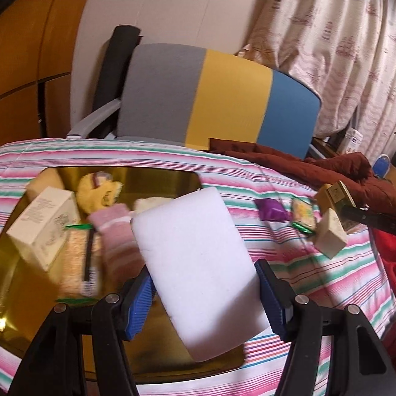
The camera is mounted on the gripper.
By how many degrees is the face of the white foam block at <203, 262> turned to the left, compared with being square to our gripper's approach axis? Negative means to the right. -9
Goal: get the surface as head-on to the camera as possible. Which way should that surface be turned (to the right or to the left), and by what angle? Turn it to the left by 7°
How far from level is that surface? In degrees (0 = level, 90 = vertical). 30°
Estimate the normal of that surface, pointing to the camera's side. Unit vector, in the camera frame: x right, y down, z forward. (0.11, -0.35, -0.93)
